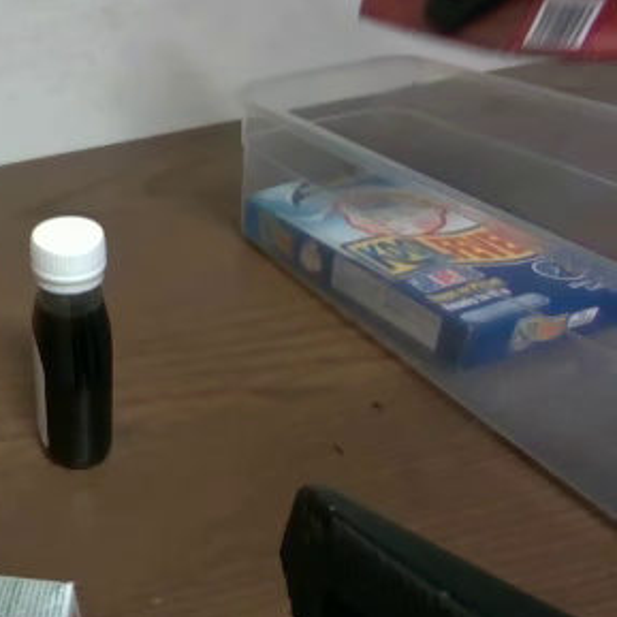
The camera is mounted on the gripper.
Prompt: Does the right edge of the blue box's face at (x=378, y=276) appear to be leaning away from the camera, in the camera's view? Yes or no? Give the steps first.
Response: Normal (right, down, forward): x=-0.83, y=0.26, z=-0.50
Result: No.

